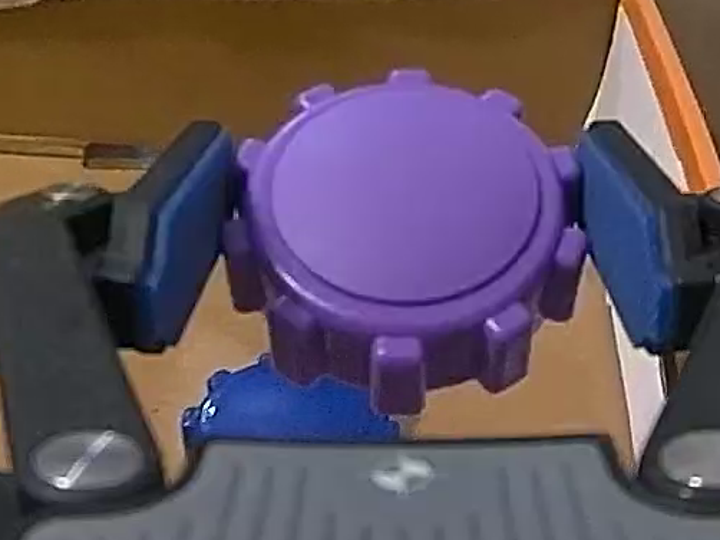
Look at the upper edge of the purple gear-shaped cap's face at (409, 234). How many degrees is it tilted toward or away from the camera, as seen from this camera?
Away by 32 deg
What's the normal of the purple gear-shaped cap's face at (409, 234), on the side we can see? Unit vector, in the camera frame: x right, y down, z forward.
[-0.01, -0.49, -0.87]
